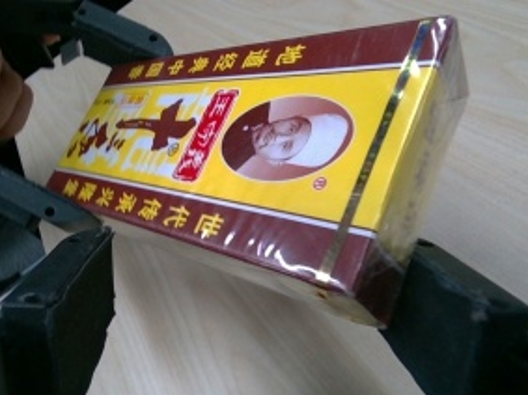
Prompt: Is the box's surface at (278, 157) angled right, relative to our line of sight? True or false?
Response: false

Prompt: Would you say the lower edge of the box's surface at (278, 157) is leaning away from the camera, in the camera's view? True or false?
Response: false

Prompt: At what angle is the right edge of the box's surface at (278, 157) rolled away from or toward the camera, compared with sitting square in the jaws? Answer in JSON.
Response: {"direction": "toward", "degrees": 36}

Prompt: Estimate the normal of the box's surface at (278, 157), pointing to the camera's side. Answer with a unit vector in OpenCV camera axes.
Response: x=-0.46, y=-0.43, z=-0.77

